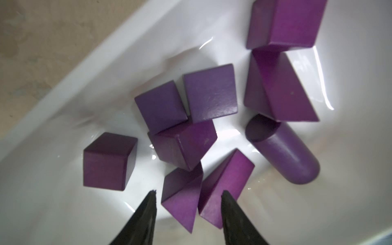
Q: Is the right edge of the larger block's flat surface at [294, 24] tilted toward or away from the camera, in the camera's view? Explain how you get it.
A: Normal (right, down, forward): (0.11, 0.34, -0.93)
Result: away
